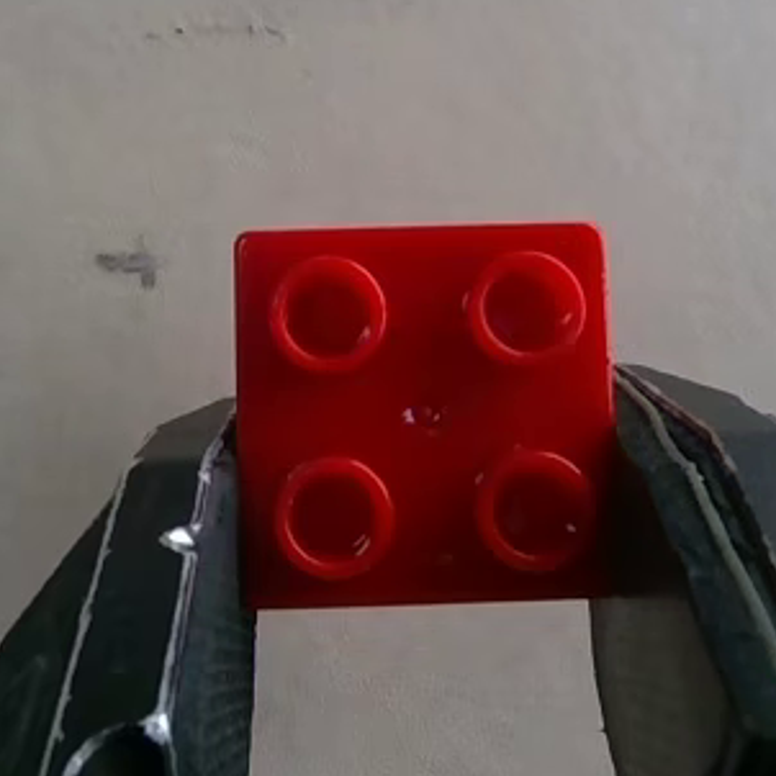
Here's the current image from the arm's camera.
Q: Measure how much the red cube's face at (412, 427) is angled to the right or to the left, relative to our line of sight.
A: Right by 4°
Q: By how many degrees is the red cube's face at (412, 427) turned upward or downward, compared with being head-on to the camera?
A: Down by 4°
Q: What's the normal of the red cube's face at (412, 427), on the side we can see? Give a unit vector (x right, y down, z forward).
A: x=0.04, y=0.03, z=-1.00
